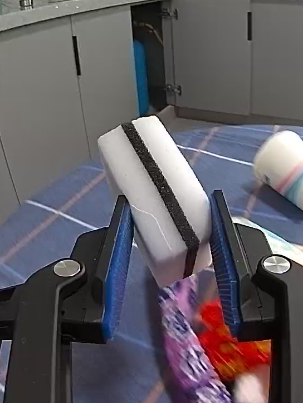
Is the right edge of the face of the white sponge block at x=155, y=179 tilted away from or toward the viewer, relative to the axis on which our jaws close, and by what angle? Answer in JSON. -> {"direction": "none", "degrees": 0}
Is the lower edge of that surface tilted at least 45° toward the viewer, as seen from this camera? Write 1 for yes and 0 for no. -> 0
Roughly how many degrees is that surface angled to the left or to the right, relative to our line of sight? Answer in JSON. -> {"direction": "left", "degrees": 2}
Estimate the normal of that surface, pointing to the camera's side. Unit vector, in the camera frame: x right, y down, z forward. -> [-0.03, -0.38, -0.93]
